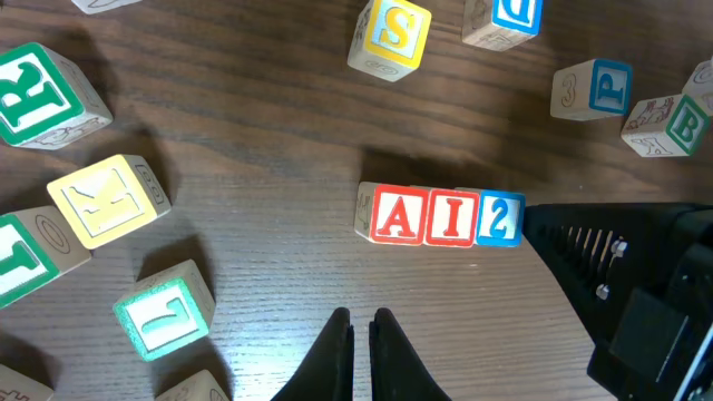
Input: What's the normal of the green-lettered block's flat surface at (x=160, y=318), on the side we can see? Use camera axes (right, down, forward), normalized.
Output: (0.25, 0.10, -0.96)
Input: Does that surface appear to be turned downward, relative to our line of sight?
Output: Yes
